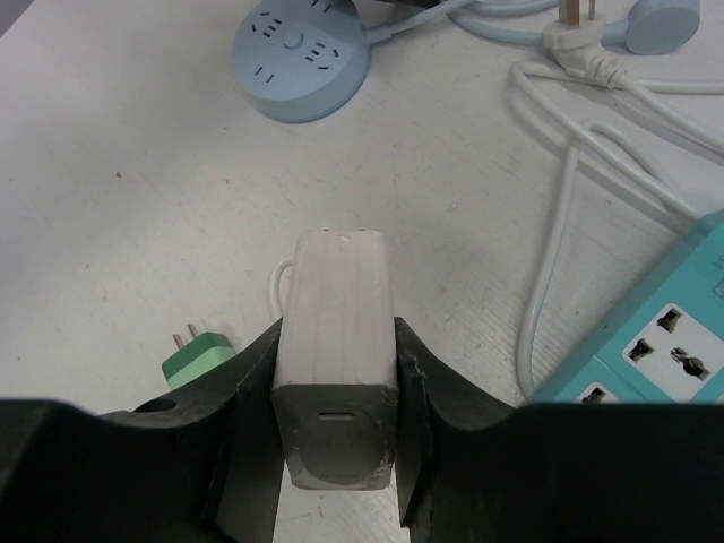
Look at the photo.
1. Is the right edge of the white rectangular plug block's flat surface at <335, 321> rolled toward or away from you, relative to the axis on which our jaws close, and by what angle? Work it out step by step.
Normal (right, down, forward): (-0.02, -0.72, -0.70)
Line between the fingertips: (1.00, 0.01, 0.00)
Result: 1° toward
